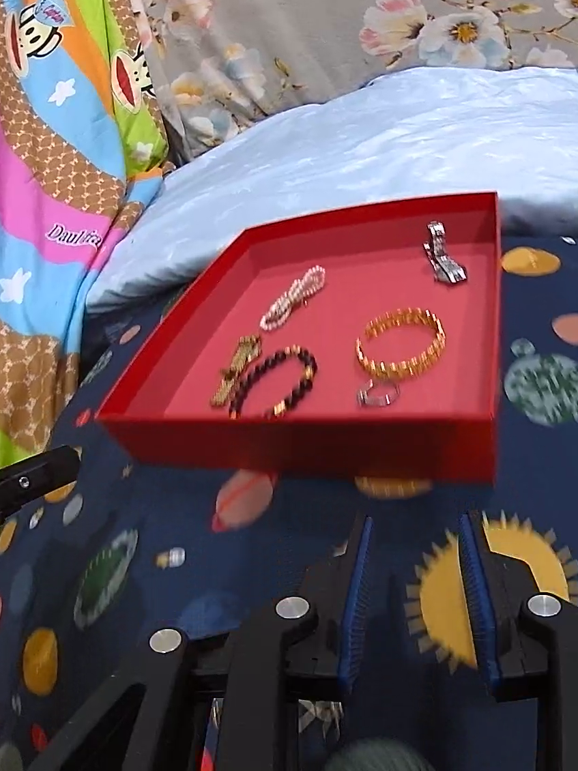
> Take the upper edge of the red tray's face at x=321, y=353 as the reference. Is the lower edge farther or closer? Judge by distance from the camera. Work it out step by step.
Normal (right, down, forward): [-0.38, -0.68, -0.62]
Result: closer
